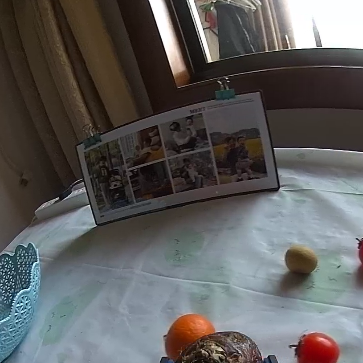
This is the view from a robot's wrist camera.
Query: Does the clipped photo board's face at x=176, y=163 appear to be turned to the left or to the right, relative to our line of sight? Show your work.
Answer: Normal (right, down, forward): x=-0.26, y=0.10, z=-0.96
Result: To the left
